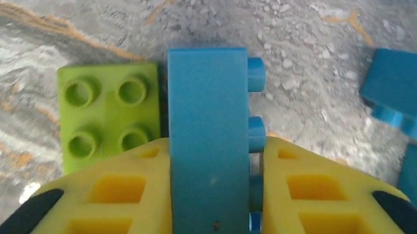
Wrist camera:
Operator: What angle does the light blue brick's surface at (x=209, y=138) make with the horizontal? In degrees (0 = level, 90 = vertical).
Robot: 4 degrees.
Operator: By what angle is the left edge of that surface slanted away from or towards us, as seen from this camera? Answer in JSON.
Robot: {"direction": "towards", "degrees": 1}
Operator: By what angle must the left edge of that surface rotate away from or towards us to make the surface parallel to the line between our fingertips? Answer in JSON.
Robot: {"turn": "away", "degrees": 2}
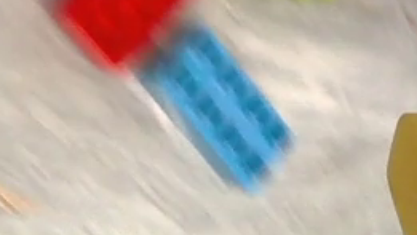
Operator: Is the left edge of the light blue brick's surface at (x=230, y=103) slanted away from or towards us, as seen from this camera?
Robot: Towards.
